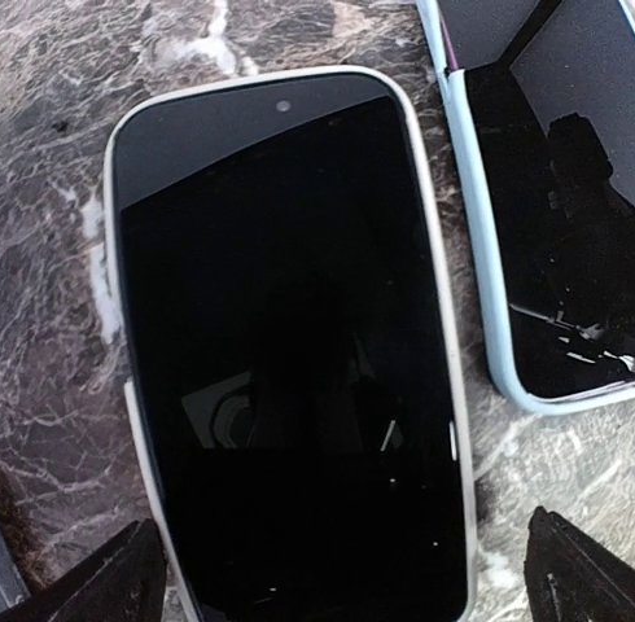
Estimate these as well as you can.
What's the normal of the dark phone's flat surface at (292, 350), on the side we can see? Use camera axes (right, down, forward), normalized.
x=0.00, y=0.00, z=-1.00
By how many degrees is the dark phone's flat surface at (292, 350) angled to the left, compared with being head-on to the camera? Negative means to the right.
3
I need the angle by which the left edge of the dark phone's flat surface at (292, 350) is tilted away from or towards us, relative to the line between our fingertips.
Towards by 3°.
